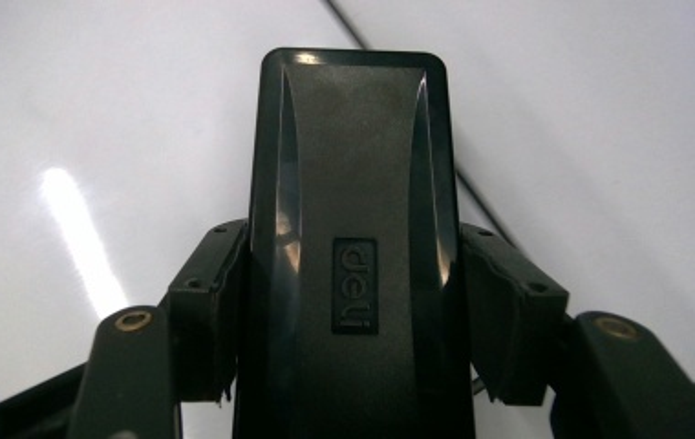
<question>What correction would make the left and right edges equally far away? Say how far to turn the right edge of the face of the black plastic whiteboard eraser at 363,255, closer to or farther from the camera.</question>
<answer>Turn it 7° closer to the camera</answer>
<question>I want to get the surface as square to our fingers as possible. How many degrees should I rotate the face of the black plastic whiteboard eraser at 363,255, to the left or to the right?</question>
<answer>Turn it 2° to the right</answer>
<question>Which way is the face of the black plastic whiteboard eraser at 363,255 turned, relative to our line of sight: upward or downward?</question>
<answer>Upward</answer>
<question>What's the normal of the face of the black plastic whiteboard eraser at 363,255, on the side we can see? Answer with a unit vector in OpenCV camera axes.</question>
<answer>(0.08, -0.30, -0.95)</answer>
